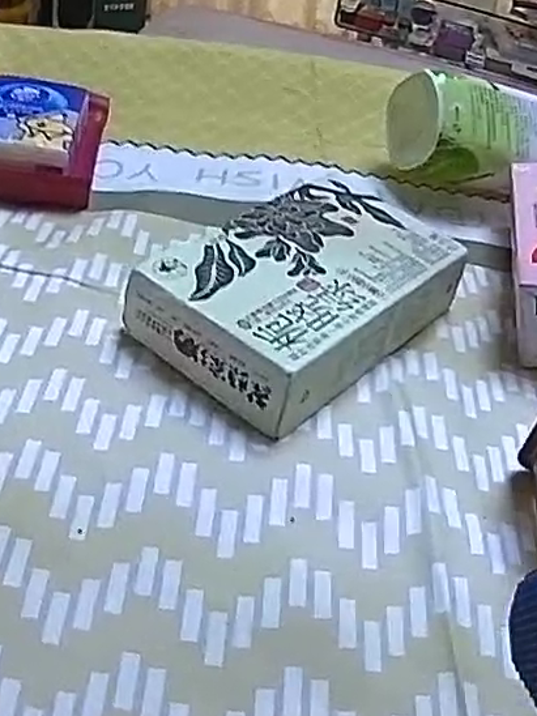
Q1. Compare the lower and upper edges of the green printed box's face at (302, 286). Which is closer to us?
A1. Lower.

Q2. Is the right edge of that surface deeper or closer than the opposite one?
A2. Deeper.

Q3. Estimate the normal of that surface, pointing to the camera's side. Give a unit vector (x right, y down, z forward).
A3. (0.15, -0.74, -0.65)

